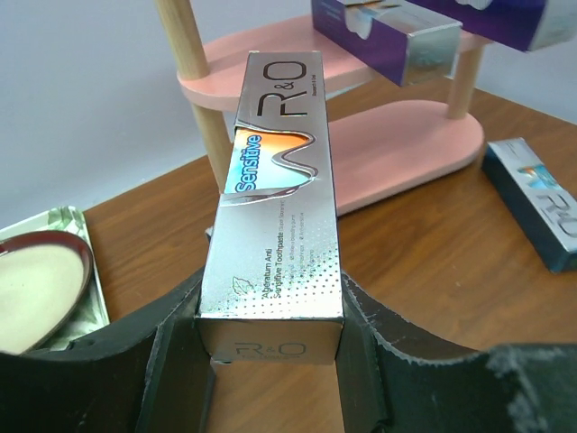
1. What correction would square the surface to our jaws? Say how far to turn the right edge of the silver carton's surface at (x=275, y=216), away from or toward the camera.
Turn it away from the camera by 2°
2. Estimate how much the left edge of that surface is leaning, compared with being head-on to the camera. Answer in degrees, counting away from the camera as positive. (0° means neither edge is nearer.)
5
